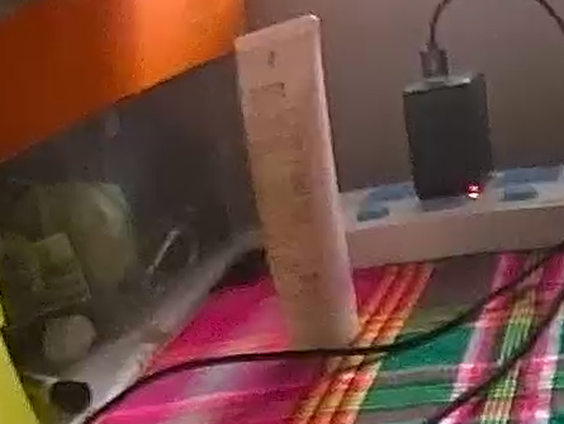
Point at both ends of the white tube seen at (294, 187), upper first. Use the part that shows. (274, 23) and (327, 350)
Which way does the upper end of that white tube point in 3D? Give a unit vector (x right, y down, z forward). x=-0.24, y=-0.96, z=-0.17
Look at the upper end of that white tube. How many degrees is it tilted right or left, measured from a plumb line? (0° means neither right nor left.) Right by 2°.
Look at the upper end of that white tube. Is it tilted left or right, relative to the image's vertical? Left.
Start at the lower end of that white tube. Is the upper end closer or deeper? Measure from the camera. Closer.
